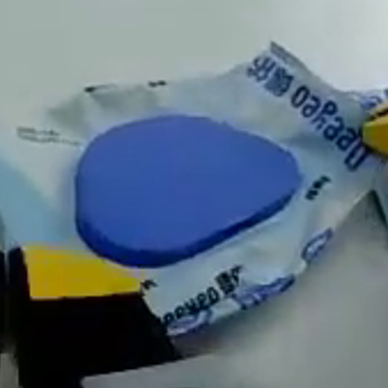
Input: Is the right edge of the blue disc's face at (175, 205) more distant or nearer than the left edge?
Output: more distant
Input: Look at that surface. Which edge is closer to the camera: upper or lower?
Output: the lower edge
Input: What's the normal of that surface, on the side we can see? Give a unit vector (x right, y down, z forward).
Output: x=0.36, y=-0.61, z=-0.70
